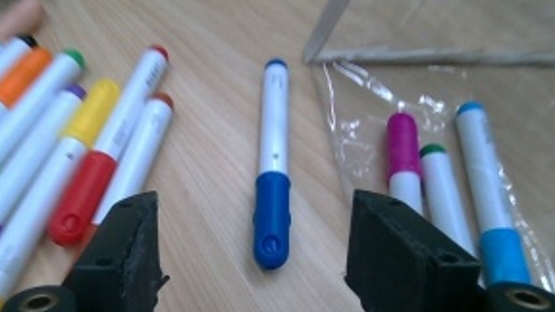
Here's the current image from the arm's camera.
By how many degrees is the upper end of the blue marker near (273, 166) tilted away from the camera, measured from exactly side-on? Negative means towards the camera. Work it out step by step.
Ends: upper (276, 60); lower (269, 268)
Axis, lower to upper (right, down, forward): [0.01, -0.76, 0.65]
Result: 42
